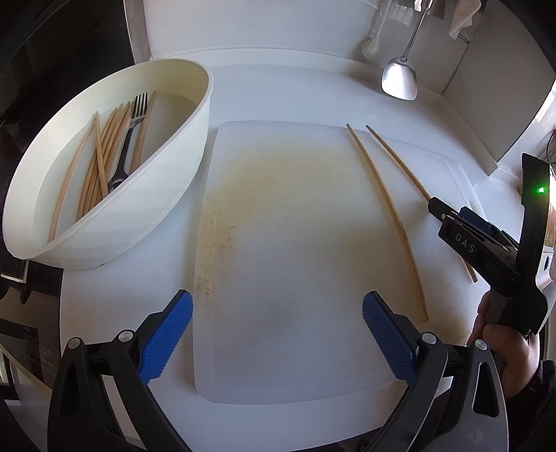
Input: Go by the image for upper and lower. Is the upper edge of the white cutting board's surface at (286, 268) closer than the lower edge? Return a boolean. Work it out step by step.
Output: Normal (right, down, forward): (0.09, -0.45, -0.89)
Result: false
